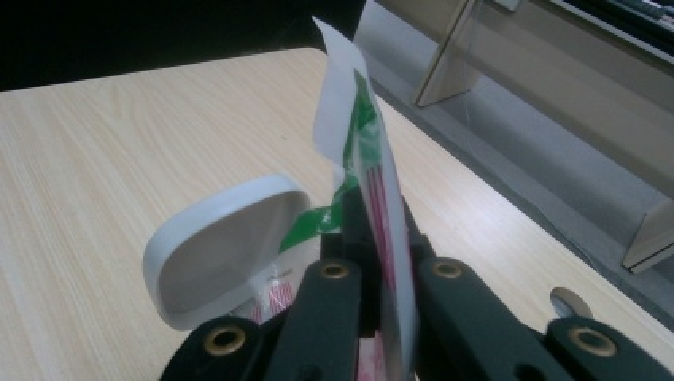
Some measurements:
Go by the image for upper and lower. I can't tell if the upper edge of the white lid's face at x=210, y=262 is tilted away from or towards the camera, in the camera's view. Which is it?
towards
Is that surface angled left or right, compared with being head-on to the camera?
right
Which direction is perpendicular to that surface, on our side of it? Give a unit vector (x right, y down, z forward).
[0.70, 0.64, -0.33]
